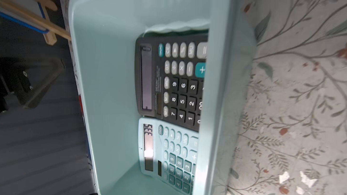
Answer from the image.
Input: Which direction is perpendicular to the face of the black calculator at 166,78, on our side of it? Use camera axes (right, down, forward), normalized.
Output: x=-0.62, y=0.11, z=-0.78
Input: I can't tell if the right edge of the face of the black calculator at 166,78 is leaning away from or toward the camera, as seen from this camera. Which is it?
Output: toward the camera
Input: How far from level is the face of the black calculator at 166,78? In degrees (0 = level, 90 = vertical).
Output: 2 deg
